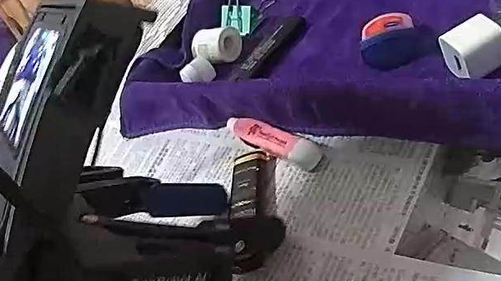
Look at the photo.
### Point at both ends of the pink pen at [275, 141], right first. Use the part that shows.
[322, 161] and [228, 121]

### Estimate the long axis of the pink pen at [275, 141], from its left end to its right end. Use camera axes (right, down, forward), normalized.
(0.58, 0.25, -0.77)

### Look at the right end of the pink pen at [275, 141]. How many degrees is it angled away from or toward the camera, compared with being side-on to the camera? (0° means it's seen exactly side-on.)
48° toward the camera

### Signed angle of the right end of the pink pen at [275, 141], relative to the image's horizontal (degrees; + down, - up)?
23

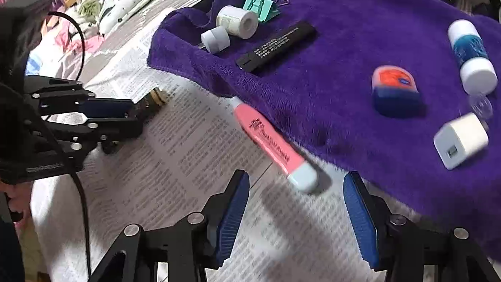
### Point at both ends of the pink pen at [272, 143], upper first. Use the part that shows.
[231, 98] and [314, 188]

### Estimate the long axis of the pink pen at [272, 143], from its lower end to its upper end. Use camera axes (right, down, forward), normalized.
(-0.57, -0.66, 0.49)

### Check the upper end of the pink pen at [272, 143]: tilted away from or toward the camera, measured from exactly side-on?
away from the camera

